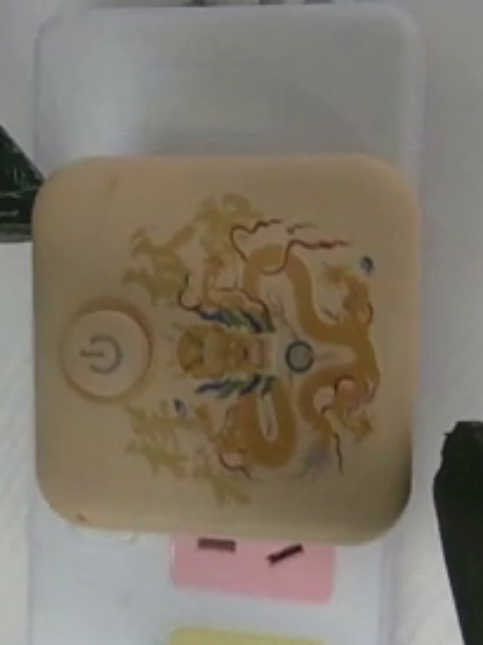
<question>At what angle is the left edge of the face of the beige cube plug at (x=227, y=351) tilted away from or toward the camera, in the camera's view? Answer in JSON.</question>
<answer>{"direction": "away", "degrees": 9}</answer>
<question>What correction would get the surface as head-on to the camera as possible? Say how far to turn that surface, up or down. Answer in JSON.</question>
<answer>{"turn": "up", "degrees": 8}</answer>
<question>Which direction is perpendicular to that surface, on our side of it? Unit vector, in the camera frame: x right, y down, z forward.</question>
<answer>[-0.14, 0.10, -0.99]</answer>
